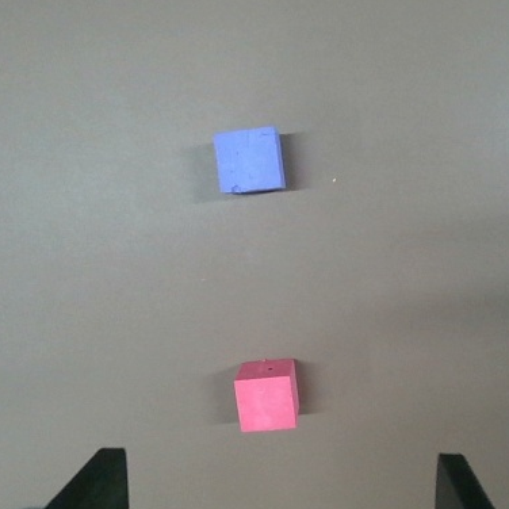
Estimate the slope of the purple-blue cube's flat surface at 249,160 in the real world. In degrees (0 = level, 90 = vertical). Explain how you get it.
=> Normal (right, down, forward): [-0.13, 0.08, -0.99]
Up: [-0.13, 0.11, -0.99]
Result: 2°
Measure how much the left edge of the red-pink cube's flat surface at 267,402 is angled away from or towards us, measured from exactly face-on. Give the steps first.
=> Normal (right, down, forward): [-0.14, 0.12, -0.98]
Result: 7° away
